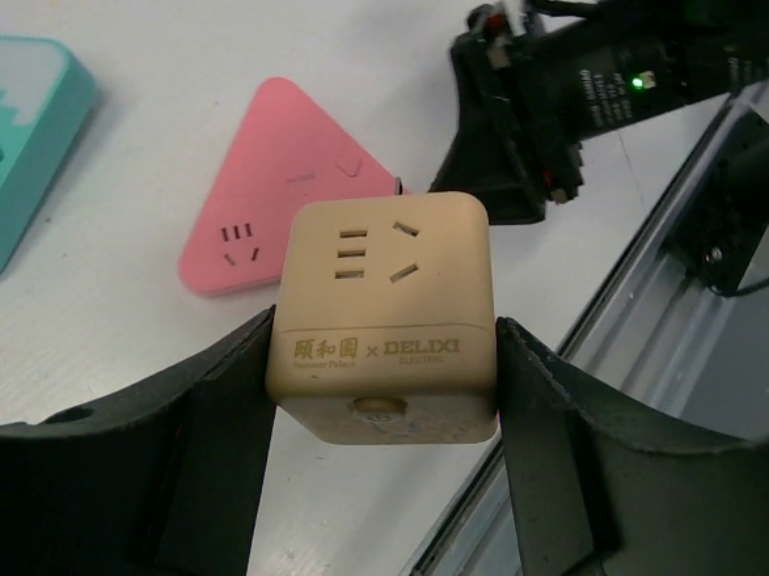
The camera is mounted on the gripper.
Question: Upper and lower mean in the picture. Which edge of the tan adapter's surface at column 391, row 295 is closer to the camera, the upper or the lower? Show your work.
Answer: Normal (right, down, forward): x=-0.17, y=-0.51, z=-0.85
Result: the lower edge

